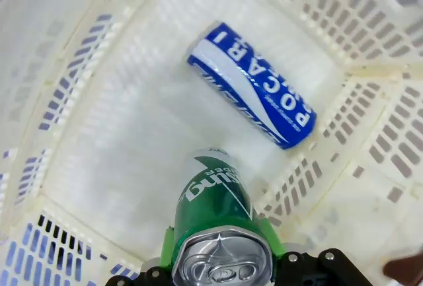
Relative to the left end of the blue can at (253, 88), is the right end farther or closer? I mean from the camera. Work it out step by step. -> Ends: right (303, 140); left (200, 39)
Axis, left to right (right, down, forward): (0.74, 0.64, 0.20)
Result: farther
